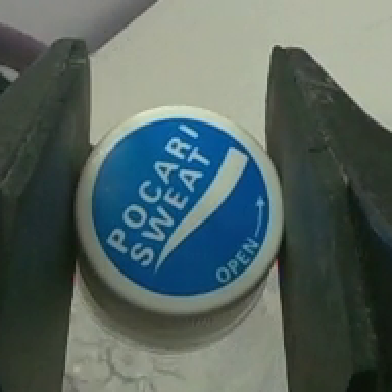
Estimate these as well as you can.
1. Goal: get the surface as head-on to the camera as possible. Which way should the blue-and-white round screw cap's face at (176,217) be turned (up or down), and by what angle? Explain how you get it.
Normal (right, down, forward): x=-0.05, y=-0.22, z=-0.97
Result: Turn it down by 12 degrees
